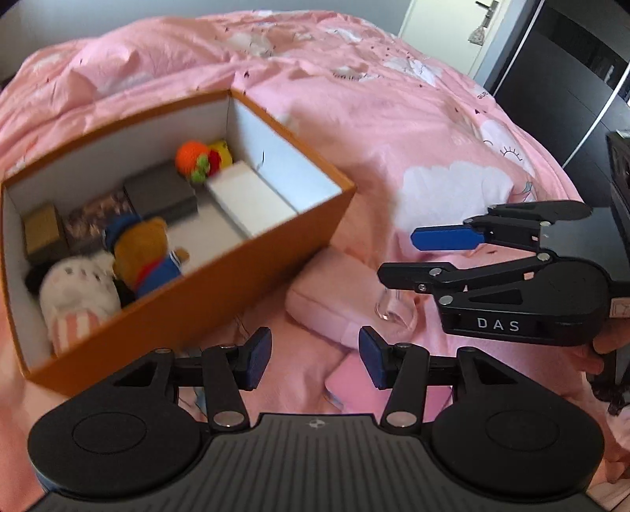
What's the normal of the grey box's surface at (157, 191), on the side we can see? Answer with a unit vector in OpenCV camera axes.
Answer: x=0.26, y=-0.54, z=-0.80
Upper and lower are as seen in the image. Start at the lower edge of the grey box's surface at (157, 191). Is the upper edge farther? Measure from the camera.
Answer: yes
